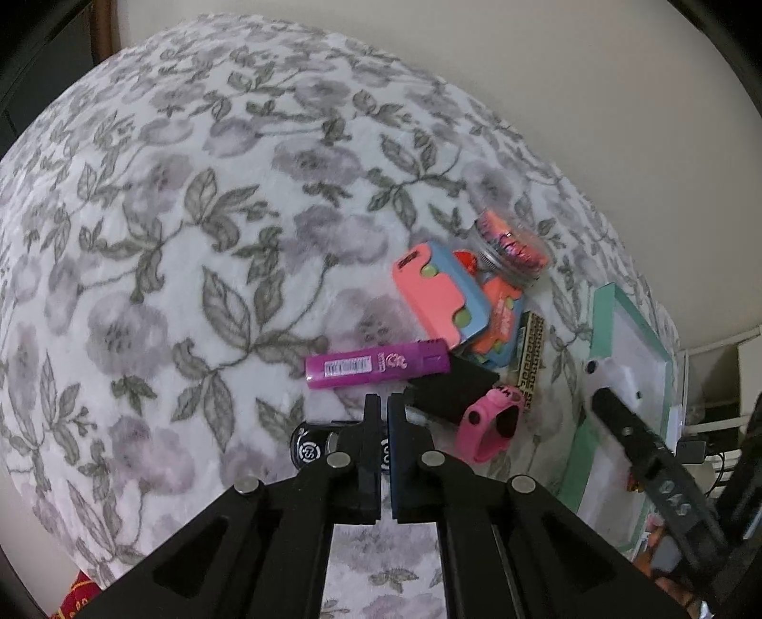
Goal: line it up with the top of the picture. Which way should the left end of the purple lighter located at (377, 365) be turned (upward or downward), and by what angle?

Turn it upward by 9°.

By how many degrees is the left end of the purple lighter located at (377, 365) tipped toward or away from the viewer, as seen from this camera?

Away from the viewer by 6°.

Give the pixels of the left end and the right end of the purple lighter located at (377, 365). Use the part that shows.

(305, 375) and (448, 353)

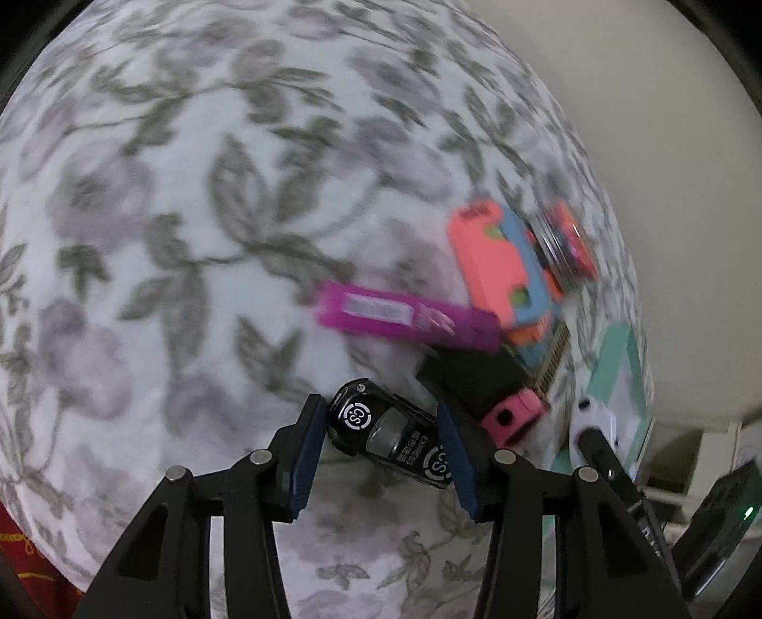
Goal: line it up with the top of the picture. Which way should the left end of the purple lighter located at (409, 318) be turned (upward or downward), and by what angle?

Turn it downward by 11°.

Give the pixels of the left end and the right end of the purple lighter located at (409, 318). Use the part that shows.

(317, 301) and (501, 336)

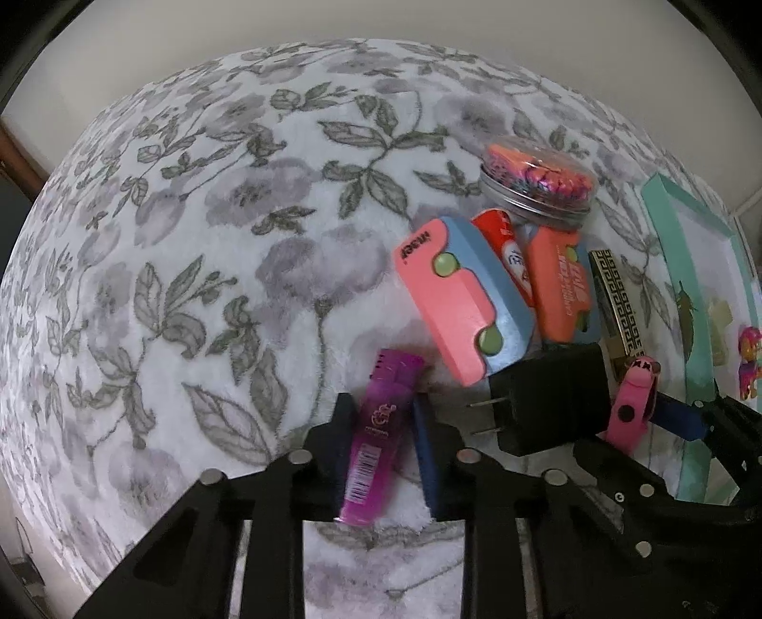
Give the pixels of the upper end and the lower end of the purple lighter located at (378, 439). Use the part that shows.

(397, 350) and (357, 526)

